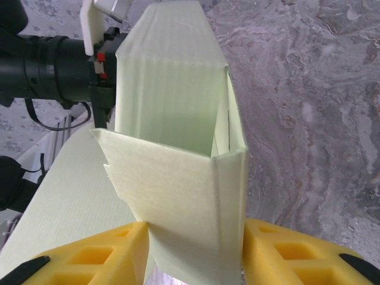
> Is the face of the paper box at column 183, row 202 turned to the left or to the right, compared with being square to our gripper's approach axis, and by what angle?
25° to the left
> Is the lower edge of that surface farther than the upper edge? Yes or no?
yes
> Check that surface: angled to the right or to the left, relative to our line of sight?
to the left
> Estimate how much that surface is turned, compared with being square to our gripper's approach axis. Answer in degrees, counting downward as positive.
12
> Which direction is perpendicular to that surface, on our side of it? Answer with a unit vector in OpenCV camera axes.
x=-0.42, y=0.55, z=-0.72
